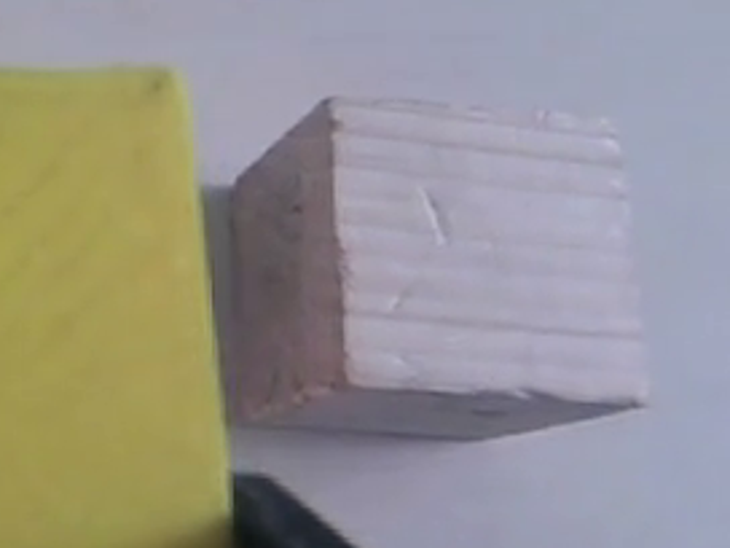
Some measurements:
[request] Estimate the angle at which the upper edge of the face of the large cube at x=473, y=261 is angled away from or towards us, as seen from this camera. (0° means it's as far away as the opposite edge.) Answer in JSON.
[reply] {"direction": "away", "degrees": 15}
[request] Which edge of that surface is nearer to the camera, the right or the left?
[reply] left
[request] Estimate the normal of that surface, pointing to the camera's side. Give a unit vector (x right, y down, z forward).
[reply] [0.41, -0.22, -0.88]
